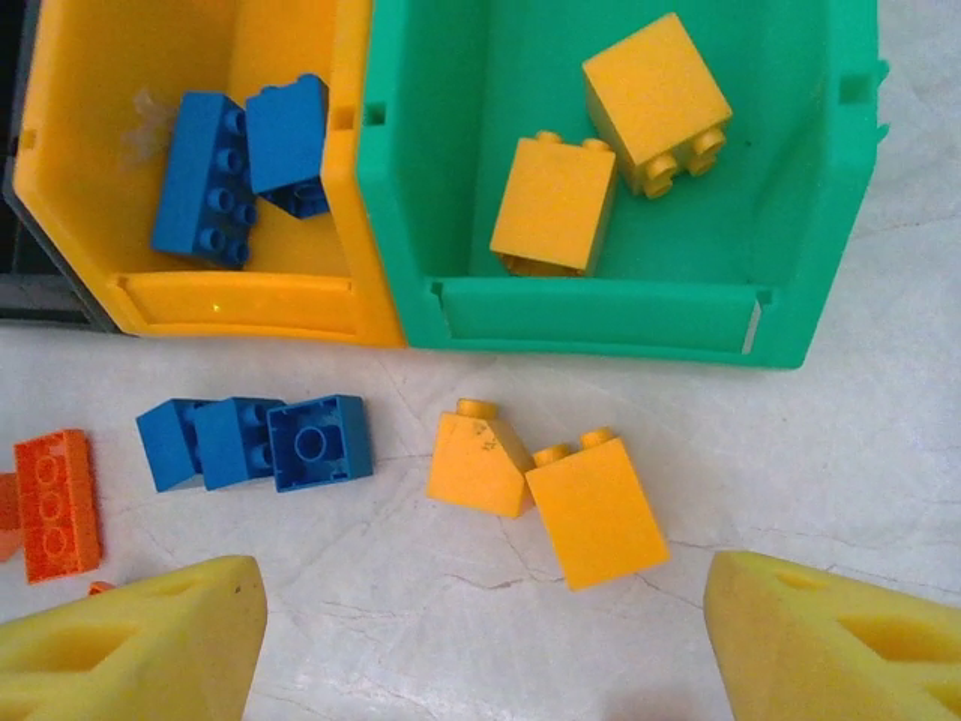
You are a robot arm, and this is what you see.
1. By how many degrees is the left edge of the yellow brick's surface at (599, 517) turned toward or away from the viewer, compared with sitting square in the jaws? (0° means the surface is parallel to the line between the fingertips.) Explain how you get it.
Normal (right, down, forward): (-0.27, -0.10, -0.96)
Line between the fingertips: (1.00, -0.01, 0.00)
Result: 15° away.
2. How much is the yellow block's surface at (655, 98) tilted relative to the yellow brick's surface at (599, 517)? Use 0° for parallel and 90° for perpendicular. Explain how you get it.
Normal (right, down, forward): (-0.24, -0.08, -0.97)
Other normal: (-0.27, -0.10, -0.96)
Result: 2°.
